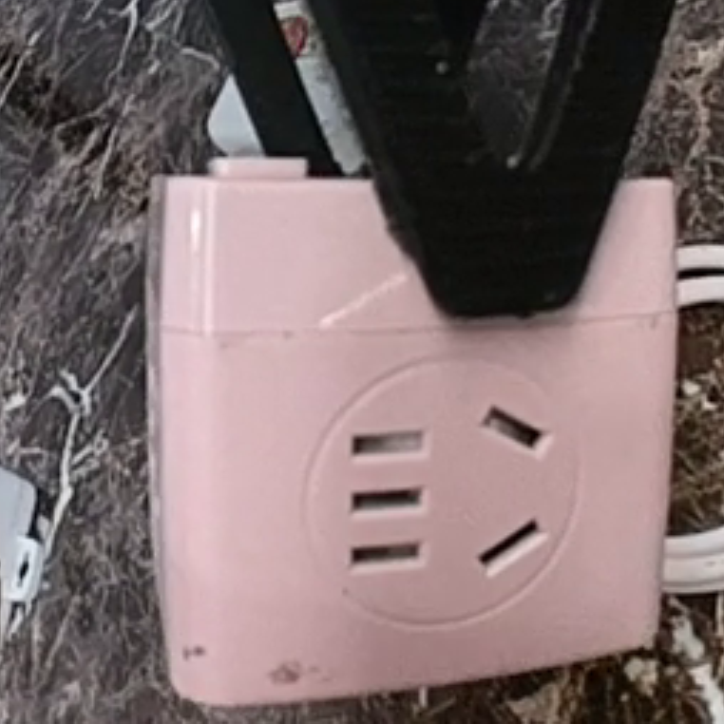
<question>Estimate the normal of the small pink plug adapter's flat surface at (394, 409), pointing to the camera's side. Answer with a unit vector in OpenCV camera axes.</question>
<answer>x=0.25, y=0.20, z=-0.95</answer>
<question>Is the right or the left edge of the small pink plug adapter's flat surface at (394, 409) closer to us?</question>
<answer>the left edge</answer>
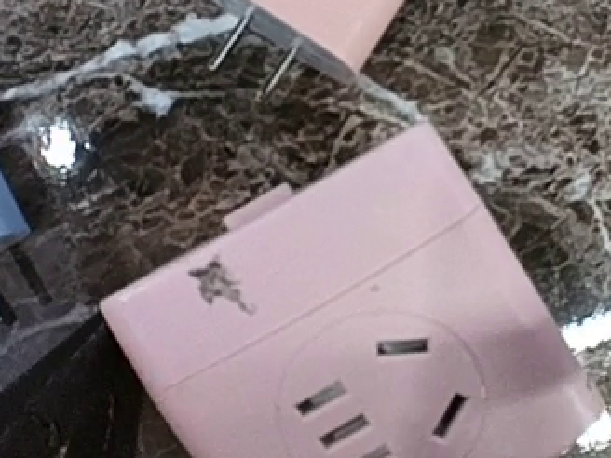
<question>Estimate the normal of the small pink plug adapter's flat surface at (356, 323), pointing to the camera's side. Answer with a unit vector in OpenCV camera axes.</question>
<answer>x=0.02, y=0.06, z=-1.00</answer>
